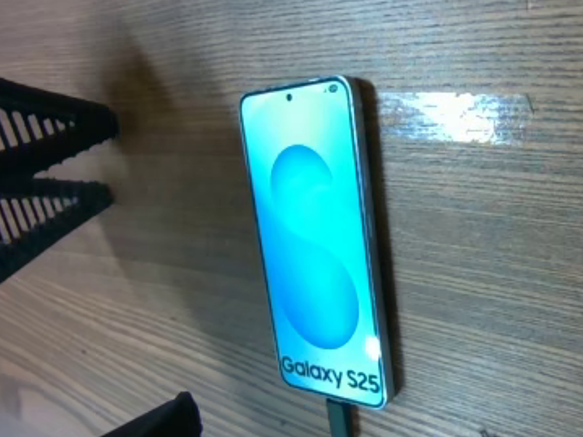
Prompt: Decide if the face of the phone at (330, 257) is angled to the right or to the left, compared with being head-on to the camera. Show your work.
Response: Normal (right, down, forward): x=-0.71, y=0.17, z=-0.69
Result: To the left

